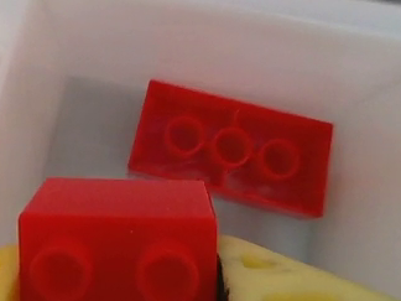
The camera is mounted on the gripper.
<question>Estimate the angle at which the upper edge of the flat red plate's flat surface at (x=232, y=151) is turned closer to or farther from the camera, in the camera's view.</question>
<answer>3 deg farther from the camera.</answer>
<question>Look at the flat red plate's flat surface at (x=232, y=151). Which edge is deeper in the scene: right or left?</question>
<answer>The right edge.</answer>
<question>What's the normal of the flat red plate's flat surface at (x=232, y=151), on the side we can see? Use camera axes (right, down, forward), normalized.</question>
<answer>x=0.14, y=-0.05, z=-0.99</answer>
